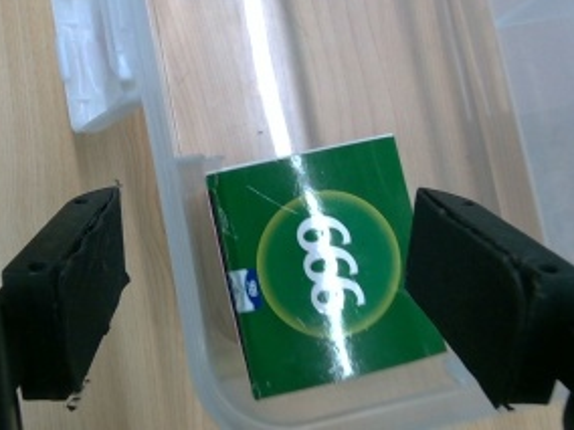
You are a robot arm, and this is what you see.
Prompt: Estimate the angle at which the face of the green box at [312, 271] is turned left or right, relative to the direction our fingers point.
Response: 3° right

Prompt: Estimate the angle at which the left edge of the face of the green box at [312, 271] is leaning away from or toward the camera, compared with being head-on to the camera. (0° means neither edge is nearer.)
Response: 14° toward

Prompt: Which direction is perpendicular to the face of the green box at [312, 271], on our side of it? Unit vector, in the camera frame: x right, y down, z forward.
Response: x=0.19, y=-0.03, z=-0.98

